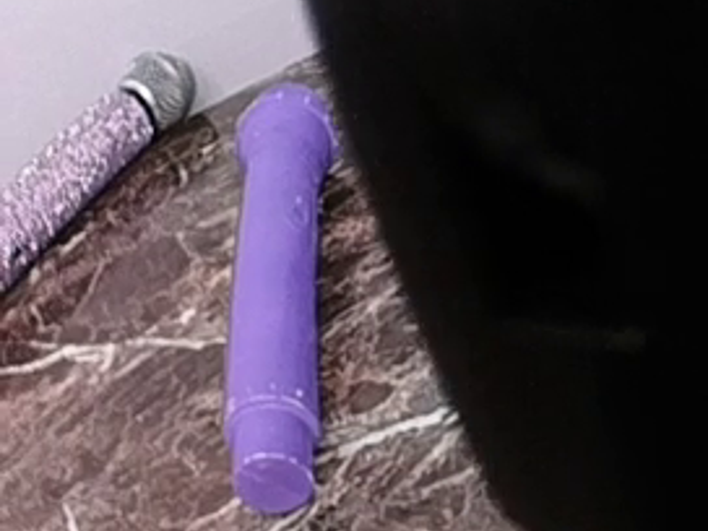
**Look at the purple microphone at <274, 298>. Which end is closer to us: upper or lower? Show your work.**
Ends: upper <289, 84>; lower <279, 514>
Axis, lower to upper (right, down, forward): (-0.05, -0.59, 0.81)
Result: lower

